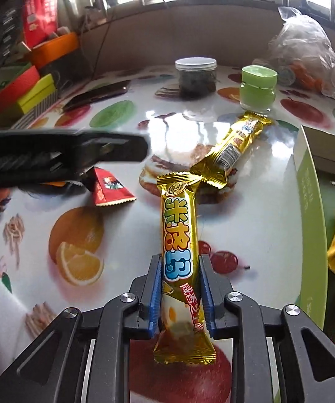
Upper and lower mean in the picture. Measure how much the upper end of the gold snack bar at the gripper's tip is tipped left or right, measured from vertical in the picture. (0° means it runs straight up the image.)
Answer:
left by 3 degrees
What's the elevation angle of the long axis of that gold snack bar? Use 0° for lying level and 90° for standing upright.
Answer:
2 degrees
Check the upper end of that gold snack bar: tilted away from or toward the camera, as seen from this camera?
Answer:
away
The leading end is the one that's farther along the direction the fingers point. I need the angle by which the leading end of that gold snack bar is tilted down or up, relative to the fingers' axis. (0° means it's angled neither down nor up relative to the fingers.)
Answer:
up by 44 degrees
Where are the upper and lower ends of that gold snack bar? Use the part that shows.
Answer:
(175, 172) and (184, 365)
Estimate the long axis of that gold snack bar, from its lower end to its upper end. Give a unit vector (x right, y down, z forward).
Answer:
x=-0.02, y=-0.83, z=0.56
